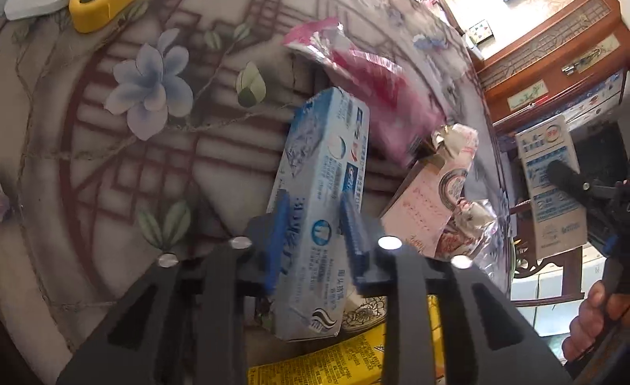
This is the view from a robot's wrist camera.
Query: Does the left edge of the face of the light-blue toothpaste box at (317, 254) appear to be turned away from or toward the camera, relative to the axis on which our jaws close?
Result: Toward
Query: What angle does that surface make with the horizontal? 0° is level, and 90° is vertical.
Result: 7 degrees
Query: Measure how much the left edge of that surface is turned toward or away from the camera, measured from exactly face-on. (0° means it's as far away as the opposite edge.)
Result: Toward by 36 degrees
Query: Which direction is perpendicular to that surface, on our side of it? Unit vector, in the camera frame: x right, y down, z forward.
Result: (0.58, -0.16, -0.80)
